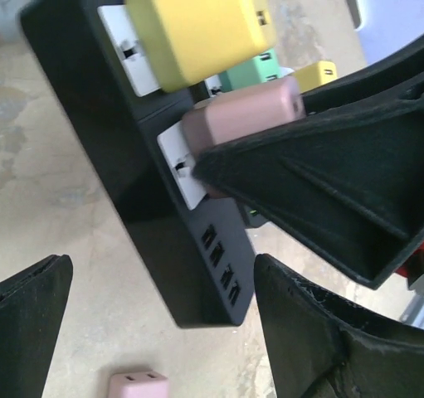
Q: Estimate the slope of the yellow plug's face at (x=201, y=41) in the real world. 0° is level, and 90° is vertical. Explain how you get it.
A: Normal (right, down, forward): [-0.21, 0.45, -0.87]
Up: [0.63, -0.10, -0.77]
Result: 60 degrees.
